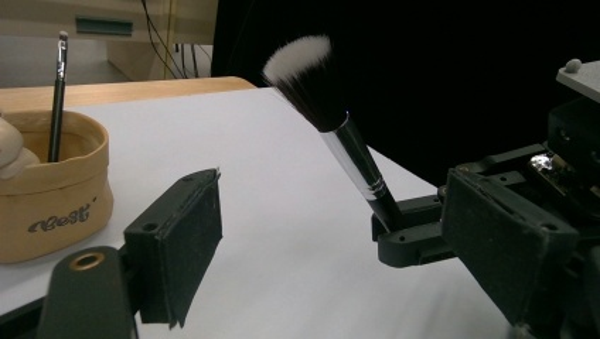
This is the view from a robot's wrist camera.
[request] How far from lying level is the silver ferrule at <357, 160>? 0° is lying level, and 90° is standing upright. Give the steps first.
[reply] Ends: upper <335, 124>; lower <379, 197>
Axis, lower to upper (right, down, forward): (-0.50, -0.62, -0.61)
Up: (0.30, -0.79, -0.53)
Result: 42°
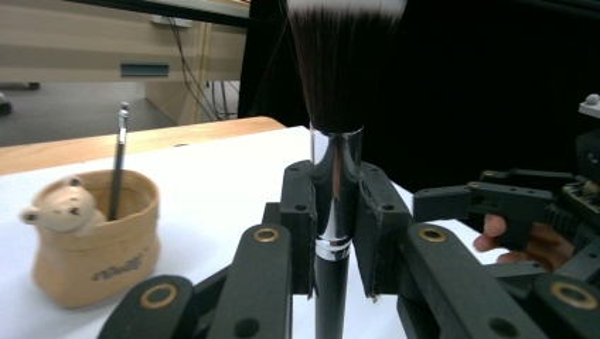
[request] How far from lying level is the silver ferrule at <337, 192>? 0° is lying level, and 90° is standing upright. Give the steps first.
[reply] Ends: upper <340, 127>; lower <333, 260>
Axis, lower to upper (right, down, forward): (0.00, -0.91, -0.42)
Up: (0.25, -0.84, -0.48)
Result: 75°
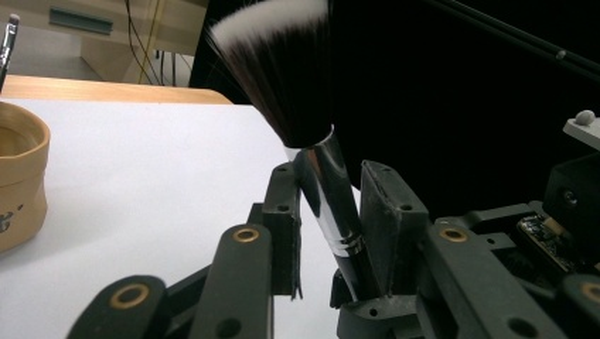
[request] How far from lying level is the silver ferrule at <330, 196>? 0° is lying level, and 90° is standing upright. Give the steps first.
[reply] Ends: upper <308, 139>; lower <353, 254>
Axis, lower to upper (right, down, forward): (-0.31, -0.70, -0.64)
Up: (0.43, -0.79, -0.44)
Result: 45°
